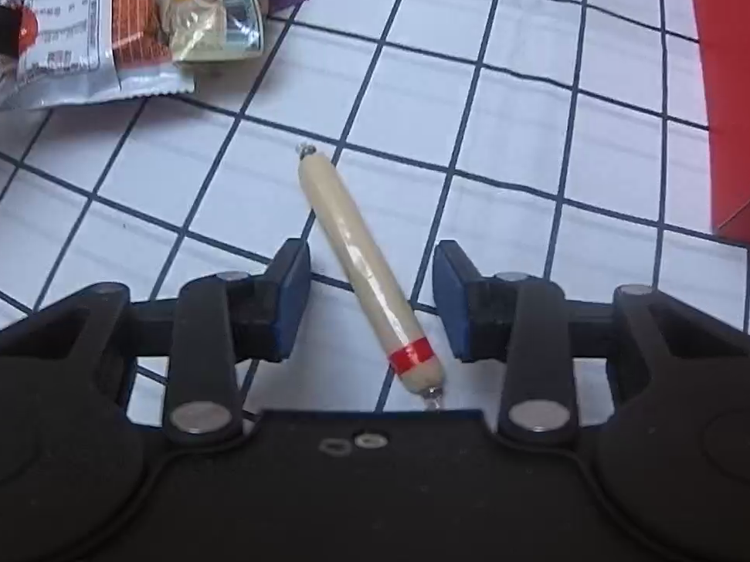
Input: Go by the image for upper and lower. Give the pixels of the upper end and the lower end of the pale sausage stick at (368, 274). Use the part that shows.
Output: (303, 146) and (436, 400)
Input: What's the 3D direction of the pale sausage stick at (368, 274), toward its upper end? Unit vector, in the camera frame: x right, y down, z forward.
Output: x=-0.44, y=-0.86, z=0.26
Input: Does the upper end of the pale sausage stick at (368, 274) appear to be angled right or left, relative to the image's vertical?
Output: Left
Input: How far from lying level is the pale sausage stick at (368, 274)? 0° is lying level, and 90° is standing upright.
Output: 0°
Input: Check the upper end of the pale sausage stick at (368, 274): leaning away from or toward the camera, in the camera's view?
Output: Away from the camera
